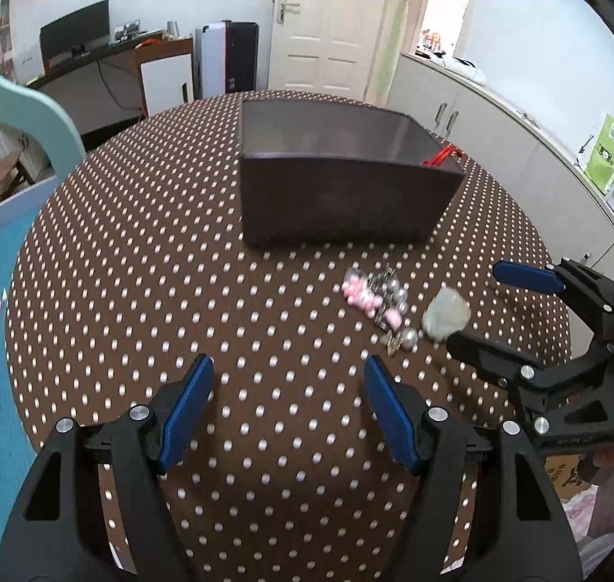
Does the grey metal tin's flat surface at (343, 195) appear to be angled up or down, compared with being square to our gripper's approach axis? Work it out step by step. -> Normal (right, down, forward): [0.17, 0.85, -0.50]
Fingers: [-0.08, -0.27, 0.96]
Result: Down
